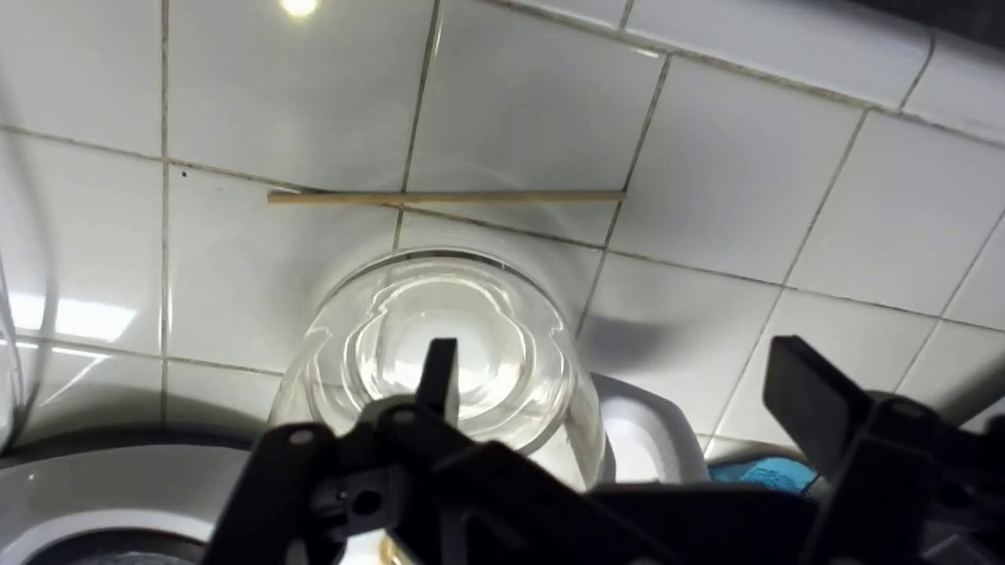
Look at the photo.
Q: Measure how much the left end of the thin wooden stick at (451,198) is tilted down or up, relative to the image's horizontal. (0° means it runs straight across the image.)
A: 0°
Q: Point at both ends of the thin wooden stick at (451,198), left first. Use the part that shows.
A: (267,199) and (624,196)
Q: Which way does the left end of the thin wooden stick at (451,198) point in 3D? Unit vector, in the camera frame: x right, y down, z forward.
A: (-0.99, 0.02, -0.10)
